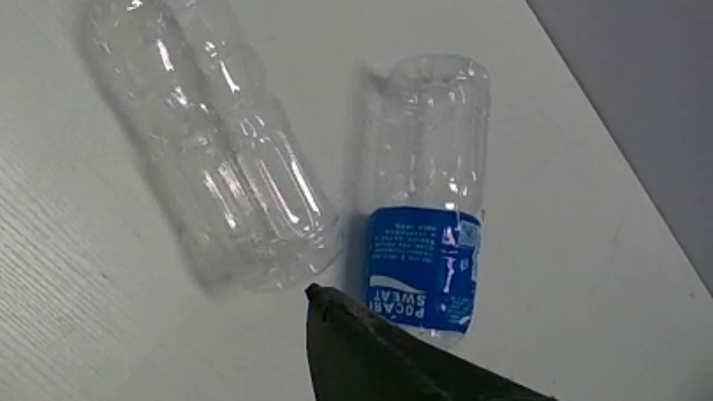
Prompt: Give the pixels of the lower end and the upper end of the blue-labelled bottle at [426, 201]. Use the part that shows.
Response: [415, 343] and [436, 55]

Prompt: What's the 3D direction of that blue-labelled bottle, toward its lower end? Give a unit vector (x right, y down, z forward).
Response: (-0.08, 0.96, -0.26)

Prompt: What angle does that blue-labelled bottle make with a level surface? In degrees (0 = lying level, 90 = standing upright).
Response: 3°.

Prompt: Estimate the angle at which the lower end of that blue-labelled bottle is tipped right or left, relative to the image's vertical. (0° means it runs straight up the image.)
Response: Left by 4°.

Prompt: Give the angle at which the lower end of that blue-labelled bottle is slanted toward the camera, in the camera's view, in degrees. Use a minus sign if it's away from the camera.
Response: 16

